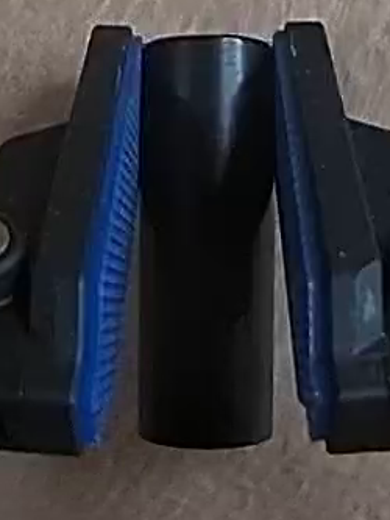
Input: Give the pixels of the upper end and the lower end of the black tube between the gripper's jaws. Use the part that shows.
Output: (x=209, y=36) and (x=200, y=448)
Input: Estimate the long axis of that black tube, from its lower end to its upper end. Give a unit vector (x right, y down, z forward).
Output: x=0.02, y=-0.99, z=-0.14
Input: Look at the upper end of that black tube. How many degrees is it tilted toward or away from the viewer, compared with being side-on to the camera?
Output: toward by 8 degrees
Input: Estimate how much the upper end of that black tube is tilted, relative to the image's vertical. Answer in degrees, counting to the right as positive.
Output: 1
